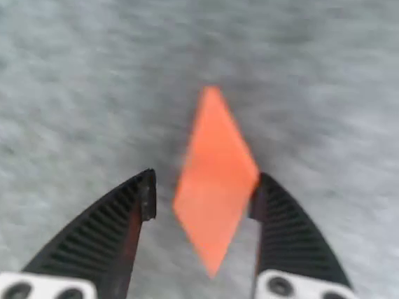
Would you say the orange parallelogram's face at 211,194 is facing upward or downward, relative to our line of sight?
Downward.
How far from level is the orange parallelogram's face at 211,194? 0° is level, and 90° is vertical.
8°.
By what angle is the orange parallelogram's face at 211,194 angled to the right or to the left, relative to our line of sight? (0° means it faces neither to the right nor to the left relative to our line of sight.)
1° to the left.
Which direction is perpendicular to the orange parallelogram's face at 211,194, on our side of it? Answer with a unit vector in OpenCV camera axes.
(-0.04, 0.40, -0.92)
